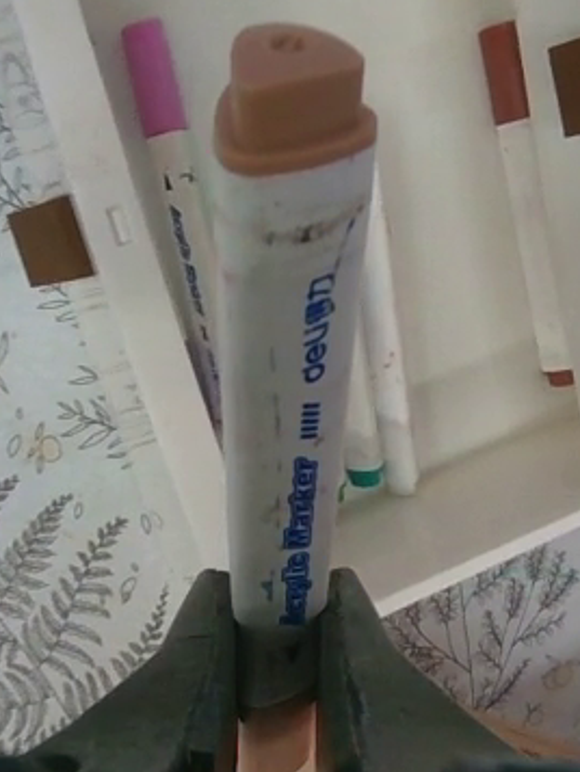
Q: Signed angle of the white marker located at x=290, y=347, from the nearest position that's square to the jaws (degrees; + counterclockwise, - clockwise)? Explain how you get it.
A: Ends: upper x=302, y=25; lower x=279, y=646
Axis, lower to upper (right, down, forward): [0.03, -0.75, -0.67]
Fingers: [0.00, -0.71, 0.71]
Result: -2
